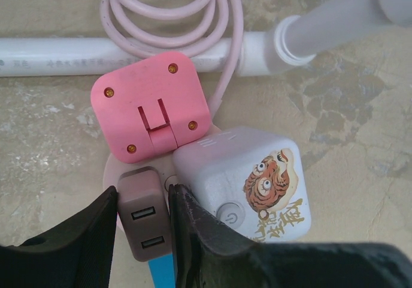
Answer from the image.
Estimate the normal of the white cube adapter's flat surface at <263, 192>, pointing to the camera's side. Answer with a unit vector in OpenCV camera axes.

(0.30, 0.13, -0.95)

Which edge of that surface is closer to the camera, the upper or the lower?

Upper

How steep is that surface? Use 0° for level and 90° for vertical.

4°

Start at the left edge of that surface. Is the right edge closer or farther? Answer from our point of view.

Farther

